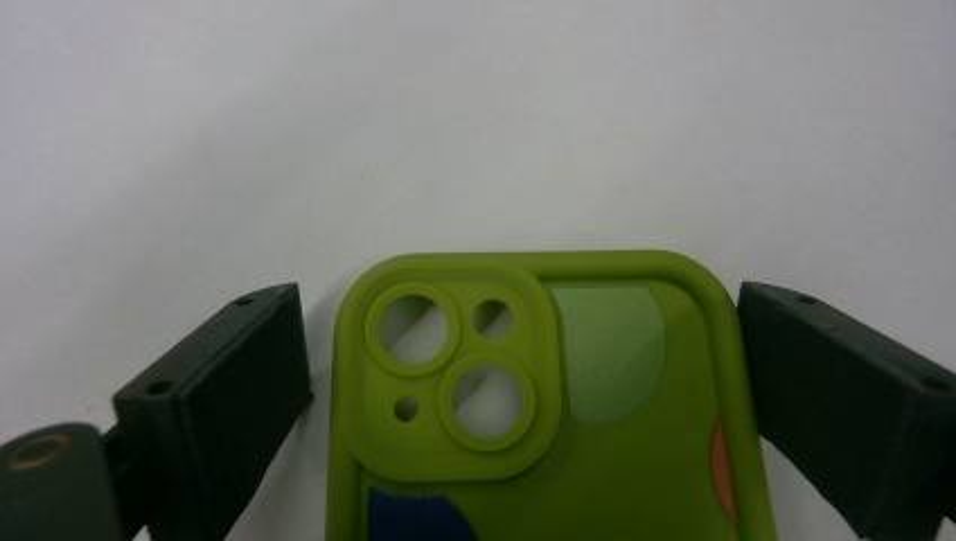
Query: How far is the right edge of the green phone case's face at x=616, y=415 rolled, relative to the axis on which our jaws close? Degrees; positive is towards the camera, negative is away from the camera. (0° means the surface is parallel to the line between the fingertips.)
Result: -1
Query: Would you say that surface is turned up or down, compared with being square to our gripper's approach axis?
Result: Up
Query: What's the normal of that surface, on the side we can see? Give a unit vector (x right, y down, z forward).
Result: x=0.03, y=-0.24, z=-0.97
